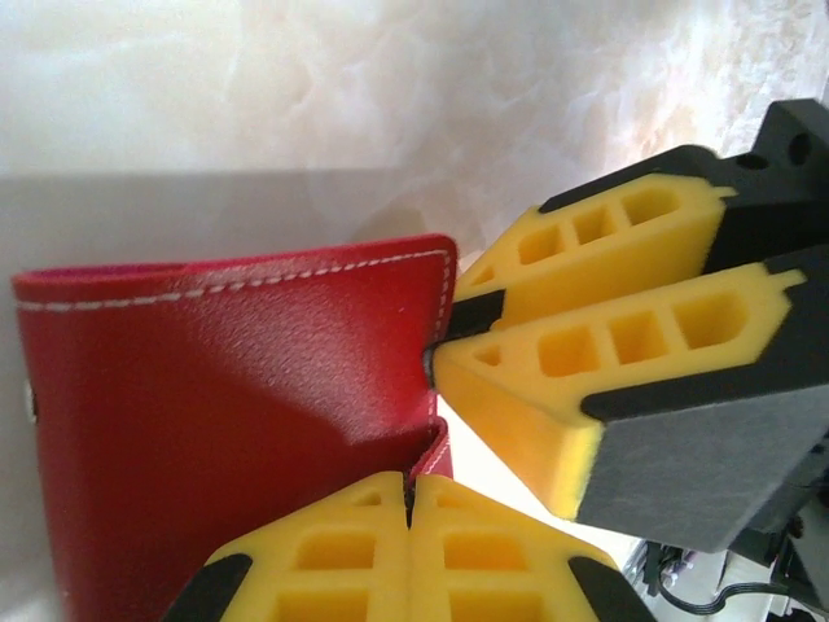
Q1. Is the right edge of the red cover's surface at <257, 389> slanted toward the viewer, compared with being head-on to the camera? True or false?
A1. False

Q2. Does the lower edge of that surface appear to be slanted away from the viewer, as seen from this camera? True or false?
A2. True

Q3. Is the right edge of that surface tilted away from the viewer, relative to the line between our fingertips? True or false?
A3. True

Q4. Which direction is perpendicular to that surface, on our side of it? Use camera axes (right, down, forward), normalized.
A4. x=0.68, y=0.24, z=-0.69

